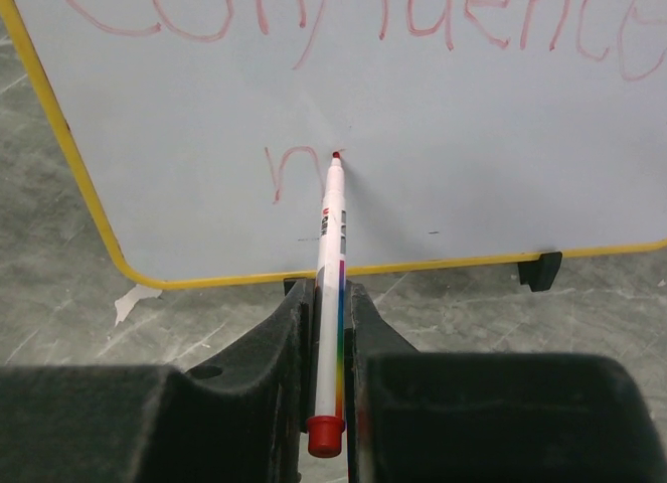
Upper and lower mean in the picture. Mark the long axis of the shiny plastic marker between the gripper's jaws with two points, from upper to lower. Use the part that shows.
(334, 152) and (326, 457)

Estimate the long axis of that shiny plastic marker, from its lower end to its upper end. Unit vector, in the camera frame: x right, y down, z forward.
x=0.01, y=-0.65, z=0.76

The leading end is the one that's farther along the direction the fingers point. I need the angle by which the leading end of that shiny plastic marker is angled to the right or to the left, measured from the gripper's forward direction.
left by 1 deg

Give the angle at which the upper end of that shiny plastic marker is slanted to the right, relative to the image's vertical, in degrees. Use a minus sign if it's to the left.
1

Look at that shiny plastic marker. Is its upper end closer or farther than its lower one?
farther

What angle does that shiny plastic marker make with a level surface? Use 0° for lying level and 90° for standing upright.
38 deg

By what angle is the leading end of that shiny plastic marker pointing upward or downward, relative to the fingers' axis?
down by 9 deg

